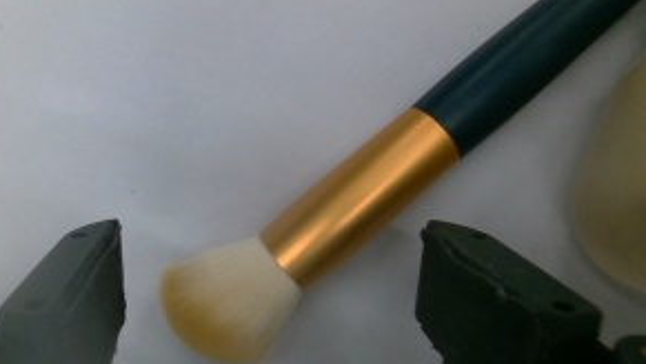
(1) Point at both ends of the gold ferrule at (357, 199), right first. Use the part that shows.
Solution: (443, 128) and (279, 263)
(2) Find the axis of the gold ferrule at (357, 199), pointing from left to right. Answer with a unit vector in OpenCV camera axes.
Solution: x=0.76, y=-0.64, z=0.08
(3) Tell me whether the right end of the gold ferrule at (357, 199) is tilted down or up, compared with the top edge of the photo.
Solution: up
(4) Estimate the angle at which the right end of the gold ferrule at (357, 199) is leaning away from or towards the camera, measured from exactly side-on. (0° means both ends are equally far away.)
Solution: 7° away from the camera
